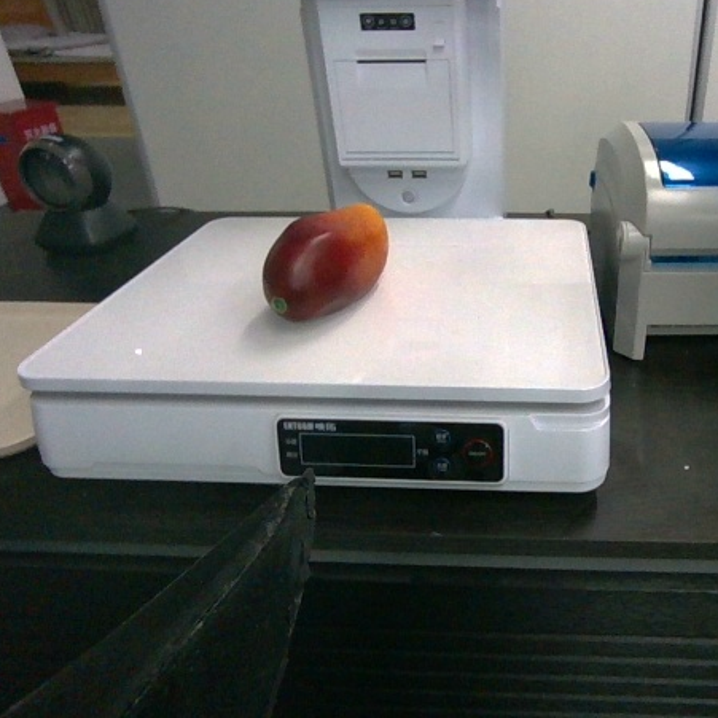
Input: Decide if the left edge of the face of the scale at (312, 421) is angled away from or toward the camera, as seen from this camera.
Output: away
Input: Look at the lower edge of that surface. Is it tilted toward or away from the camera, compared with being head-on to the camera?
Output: away
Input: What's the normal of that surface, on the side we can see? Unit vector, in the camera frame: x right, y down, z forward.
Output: [-0.27, 0.31, -0.91]
